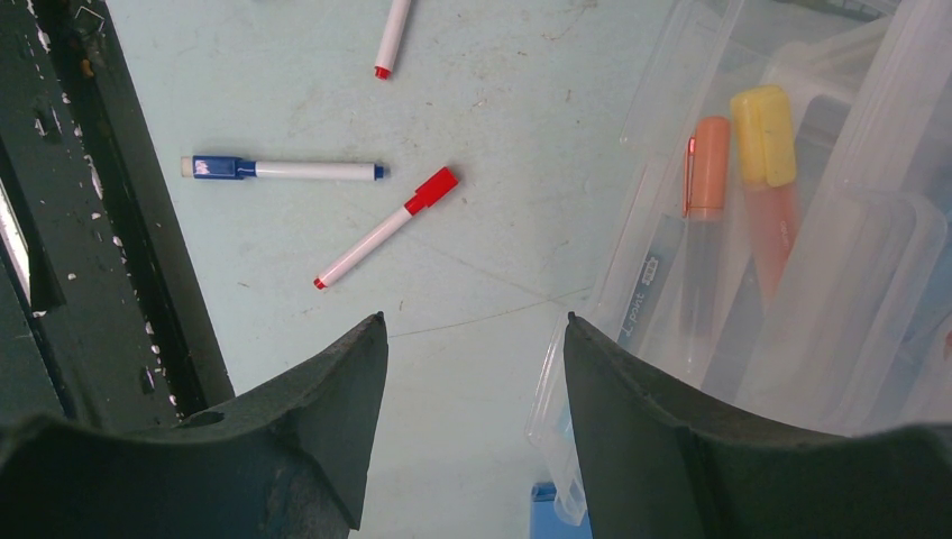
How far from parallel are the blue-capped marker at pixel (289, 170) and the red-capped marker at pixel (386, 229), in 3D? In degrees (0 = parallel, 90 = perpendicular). 42°
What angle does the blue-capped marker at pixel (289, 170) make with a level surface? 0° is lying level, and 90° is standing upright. 2°
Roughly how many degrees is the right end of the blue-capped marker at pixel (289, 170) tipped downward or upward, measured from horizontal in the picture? 2° downward
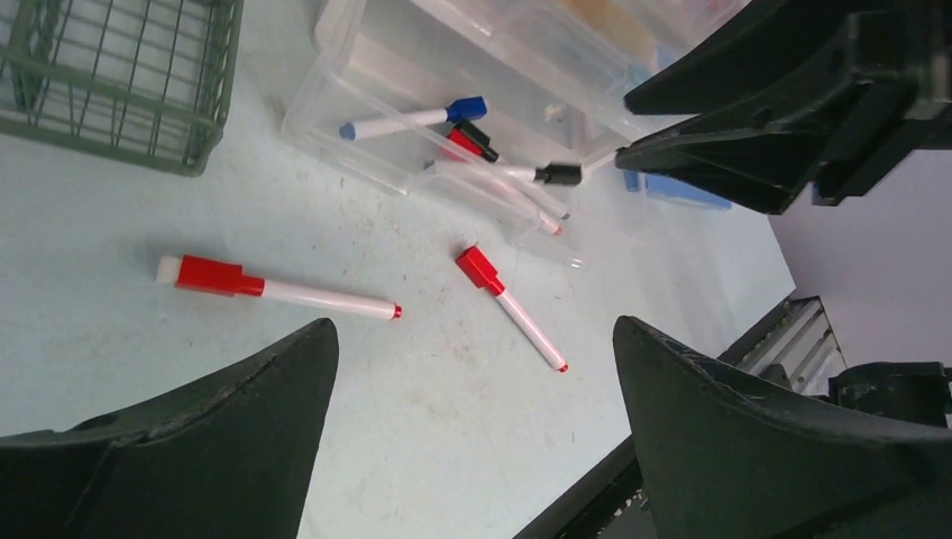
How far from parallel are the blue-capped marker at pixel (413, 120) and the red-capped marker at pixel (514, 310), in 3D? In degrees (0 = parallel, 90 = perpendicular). 69°
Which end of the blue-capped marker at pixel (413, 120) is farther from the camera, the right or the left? the right end
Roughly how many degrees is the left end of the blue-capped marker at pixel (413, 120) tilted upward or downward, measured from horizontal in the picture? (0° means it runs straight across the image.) 12° downward
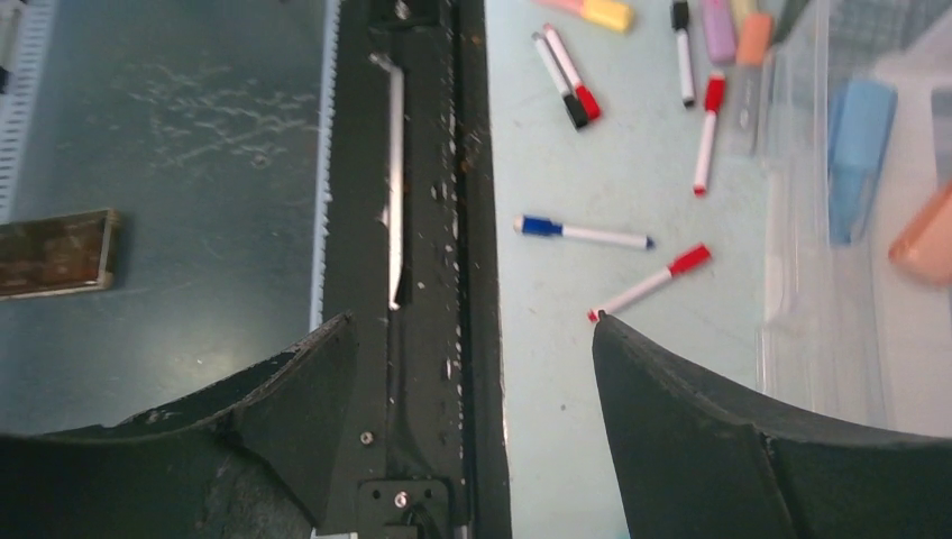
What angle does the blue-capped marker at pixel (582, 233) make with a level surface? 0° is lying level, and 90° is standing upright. 2°
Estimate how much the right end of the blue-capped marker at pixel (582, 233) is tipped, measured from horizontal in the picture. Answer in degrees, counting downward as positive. 9
